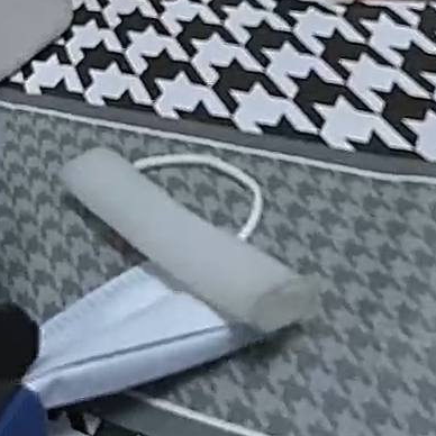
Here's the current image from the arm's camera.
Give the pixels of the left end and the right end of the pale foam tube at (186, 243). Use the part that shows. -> (71, 155) and (303, 329)
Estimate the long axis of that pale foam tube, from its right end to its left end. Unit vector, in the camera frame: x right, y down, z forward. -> [-0.59, -0.39, 0.71]
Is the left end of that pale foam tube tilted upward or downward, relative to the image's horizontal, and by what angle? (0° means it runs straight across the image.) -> 37° up.
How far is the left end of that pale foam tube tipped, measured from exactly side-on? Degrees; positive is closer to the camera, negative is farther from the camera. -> -49
